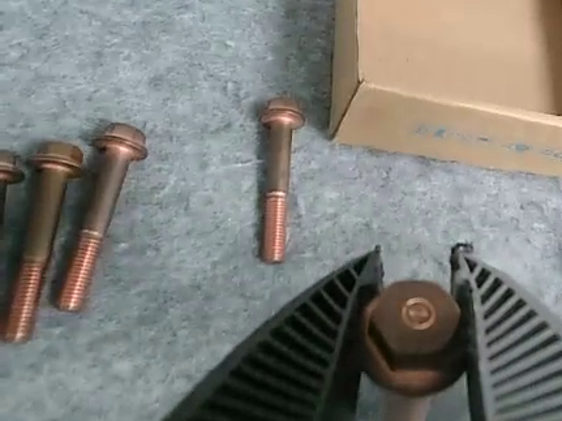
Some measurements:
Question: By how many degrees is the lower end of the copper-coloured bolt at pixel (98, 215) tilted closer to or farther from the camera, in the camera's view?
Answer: closer by 14°

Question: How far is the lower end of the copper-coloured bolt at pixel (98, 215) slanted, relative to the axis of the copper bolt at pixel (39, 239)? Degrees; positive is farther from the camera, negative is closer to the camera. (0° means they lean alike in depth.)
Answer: -1

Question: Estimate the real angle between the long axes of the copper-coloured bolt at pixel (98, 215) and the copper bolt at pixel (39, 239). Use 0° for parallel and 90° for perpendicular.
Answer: 6°

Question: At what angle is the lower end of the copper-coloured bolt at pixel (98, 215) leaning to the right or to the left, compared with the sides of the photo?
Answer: left by 18°

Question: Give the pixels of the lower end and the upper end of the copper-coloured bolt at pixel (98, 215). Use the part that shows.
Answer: (67, 310) and (128, 124)

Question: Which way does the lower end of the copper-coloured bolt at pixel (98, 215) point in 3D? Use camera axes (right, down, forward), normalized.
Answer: [-0.18, 0.93, -0.31]

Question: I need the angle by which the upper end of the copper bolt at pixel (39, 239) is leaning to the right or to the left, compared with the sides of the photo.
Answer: right by 13°

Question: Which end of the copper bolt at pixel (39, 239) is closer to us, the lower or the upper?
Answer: lower

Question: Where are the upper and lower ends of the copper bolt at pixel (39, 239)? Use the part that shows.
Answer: (61, 142) and (16, 342)

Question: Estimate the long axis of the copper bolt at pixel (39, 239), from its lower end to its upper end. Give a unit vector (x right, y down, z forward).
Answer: [0.08, -0.96, 0.27]

